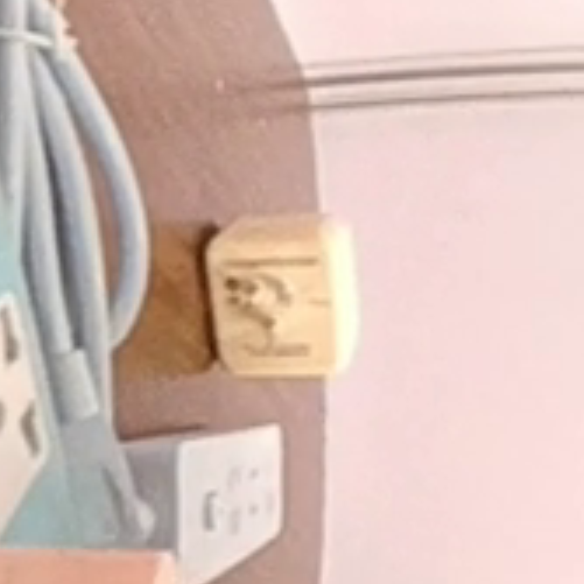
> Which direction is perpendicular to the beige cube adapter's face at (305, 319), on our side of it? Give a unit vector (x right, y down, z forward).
[-0.17, 0.22, -0.96]
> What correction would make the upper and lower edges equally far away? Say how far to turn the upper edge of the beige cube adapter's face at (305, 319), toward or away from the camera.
Turn it away from the camera by 14°
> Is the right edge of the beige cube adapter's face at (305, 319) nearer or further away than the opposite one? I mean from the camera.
Nearer
